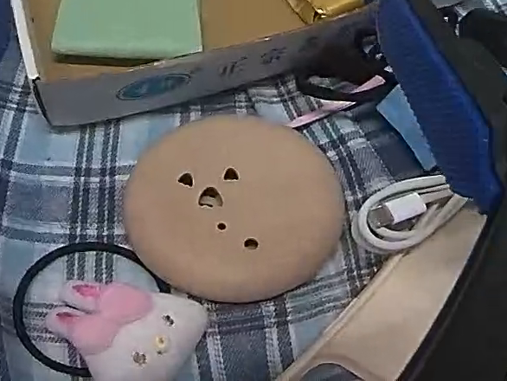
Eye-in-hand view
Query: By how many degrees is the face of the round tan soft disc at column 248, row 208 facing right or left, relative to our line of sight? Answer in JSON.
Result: {"direction": "right", "degrees": 7}
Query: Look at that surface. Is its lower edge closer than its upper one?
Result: Yes
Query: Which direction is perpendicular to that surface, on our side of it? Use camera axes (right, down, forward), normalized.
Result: [0.11, -0.41, -0.91]
